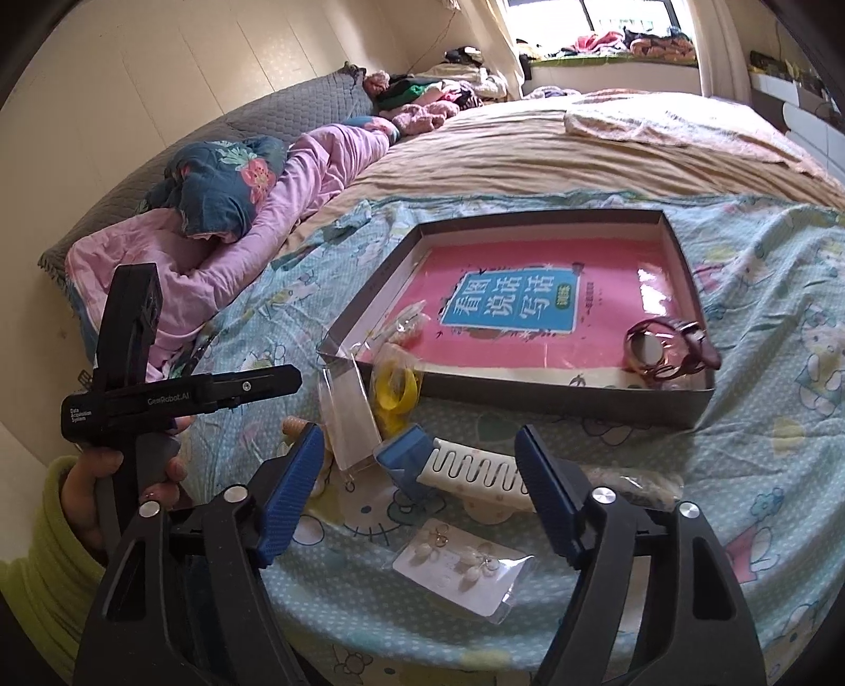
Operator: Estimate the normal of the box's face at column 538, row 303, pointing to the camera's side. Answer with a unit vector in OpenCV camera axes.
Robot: (-0.36, -0.67, -0.65)
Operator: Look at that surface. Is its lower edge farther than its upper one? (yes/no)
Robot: no
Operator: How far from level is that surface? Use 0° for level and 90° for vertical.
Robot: 0°
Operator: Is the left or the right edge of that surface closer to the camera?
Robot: right
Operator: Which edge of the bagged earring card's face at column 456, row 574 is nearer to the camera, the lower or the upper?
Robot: lower
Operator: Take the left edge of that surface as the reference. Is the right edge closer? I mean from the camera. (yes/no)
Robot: yes
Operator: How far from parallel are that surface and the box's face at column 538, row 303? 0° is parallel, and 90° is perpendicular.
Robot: 11°
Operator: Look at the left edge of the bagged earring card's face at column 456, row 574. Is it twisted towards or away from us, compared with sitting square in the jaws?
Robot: away
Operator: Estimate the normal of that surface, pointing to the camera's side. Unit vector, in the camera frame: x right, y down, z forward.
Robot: (-0.36, -0.78, -0.51)
